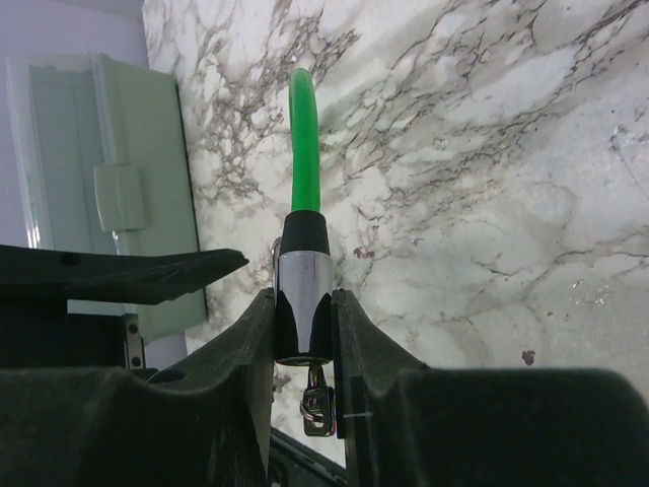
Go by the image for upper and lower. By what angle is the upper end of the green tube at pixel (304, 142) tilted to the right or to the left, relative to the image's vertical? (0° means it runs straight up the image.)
to the left by 3°
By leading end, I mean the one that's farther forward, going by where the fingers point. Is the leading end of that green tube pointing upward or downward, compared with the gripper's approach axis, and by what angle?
upward by 13°
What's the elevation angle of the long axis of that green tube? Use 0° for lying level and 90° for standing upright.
19°
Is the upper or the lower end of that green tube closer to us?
the lower end
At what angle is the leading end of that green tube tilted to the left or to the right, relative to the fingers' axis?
to the left by 3°
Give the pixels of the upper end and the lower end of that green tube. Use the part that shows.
(301, 68) and (308, 211)
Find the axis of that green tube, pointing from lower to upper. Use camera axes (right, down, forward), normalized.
(-0.06, -0.88, 0.47)
